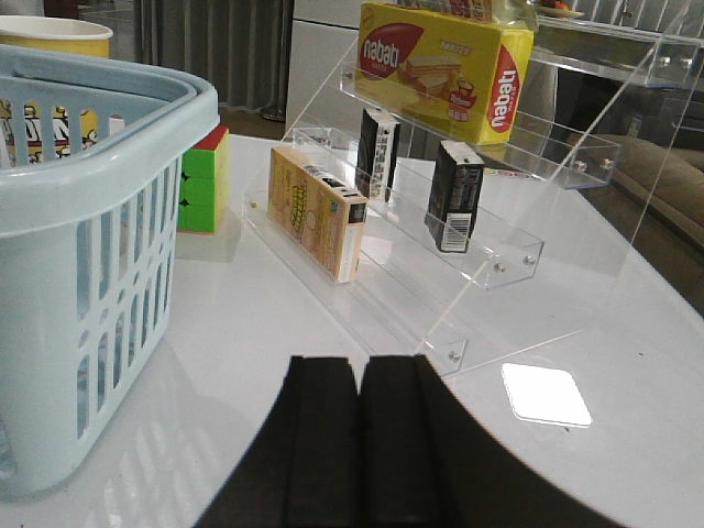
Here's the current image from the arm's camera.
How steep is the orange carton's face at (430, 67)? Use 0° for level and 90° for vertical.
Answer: 88°
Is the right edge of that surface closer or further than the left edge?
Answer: closer
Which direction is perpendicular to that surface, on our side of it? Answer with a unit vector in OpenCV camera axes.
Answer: (-0.83, 0.19, -0.52)
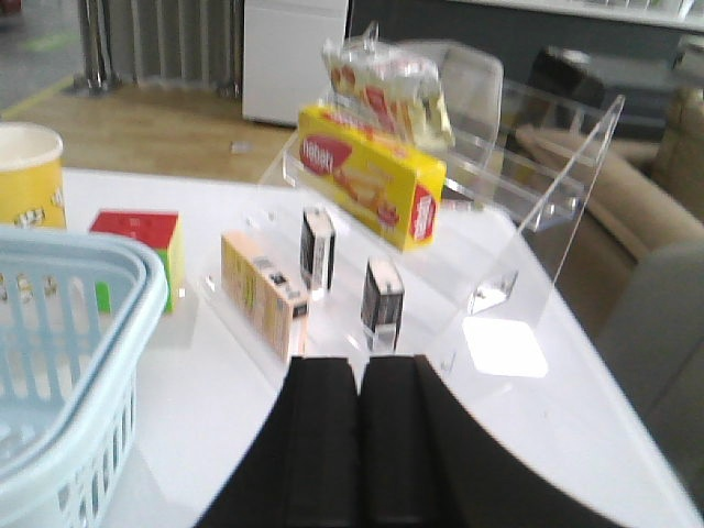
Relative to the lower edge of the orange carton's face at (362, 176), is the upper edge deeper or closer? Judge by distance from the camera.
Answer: closer
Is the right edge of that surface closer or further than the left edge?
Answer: closer
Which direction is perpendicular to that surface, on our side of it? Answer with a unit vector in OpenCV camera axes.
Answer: (-0.79, 0.28, -0.54)
